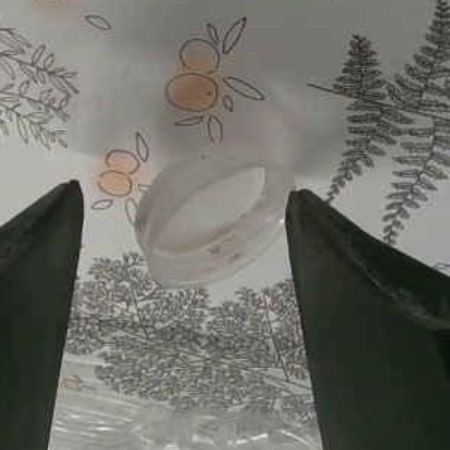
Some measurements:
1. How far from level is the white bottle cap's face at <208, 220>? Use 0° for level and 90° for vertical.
0°
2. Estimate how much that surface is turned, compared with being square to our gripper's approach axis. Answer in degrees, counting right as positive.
-5
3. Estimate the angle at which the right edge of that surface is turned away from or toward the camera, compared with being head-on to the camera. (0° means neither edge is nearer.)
toward by 5°
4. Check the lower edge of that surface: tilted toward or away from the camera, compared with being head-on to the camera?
away
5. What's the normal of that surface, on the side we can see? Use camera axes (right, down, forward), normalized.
[-0.04, 0.67, -0.74]
